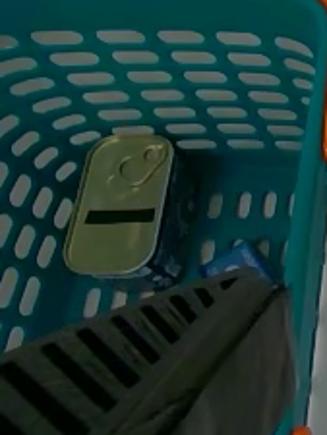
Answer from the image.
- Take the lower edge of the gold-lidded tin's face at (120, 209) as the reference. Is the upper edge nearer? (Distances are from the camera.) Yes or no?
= no
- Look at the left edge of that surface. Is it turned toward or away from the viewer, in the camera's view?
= away from the viewer
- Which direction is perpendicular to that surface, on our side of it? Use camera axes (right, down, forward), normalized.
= [-0.42, -0.39, -0.82]
